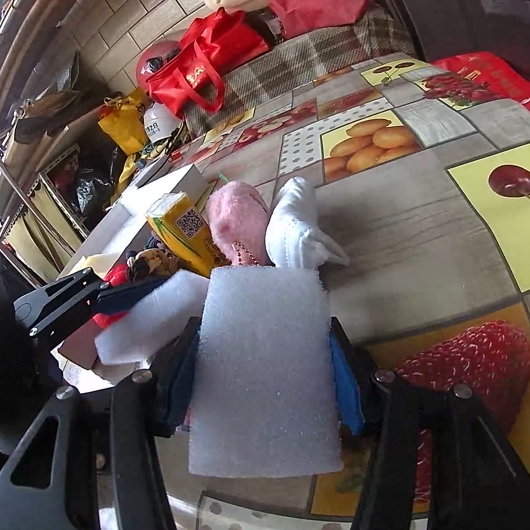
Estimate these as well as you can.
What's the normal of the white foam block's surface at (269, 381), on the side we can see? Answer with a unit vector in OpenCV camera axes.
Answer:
x=0.02, y=-0.59, z=-0.80
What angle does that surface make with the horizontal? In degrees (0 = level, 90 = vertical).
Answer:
32 deg
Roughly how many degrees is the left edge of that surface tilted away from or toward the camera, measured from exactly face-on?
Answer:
toward the camera by 2 deg
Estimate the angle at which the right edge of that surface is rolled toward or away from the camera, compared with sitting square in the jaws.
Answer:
0 deg
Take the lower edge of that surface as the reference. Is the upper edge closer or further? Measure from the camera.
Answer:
further
